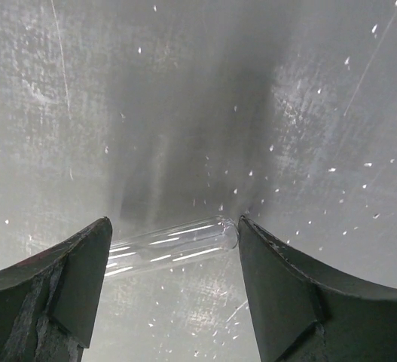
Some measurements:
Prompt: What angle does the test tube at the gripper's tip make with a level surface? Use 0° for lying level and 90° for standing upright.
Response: 0 degrees

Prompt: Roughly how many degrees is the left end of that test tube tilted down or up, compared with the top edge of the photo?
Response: 13 degrees down

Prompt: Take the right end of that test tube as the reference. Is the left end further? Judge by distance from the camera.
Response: Yes

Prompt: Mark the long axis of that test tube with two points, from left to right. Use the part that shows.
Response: (102, 264) and (237, 232)

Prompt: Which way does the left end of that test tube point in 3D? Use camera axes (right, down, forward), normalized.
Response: x=-0.95, y=0.27, z=0.17

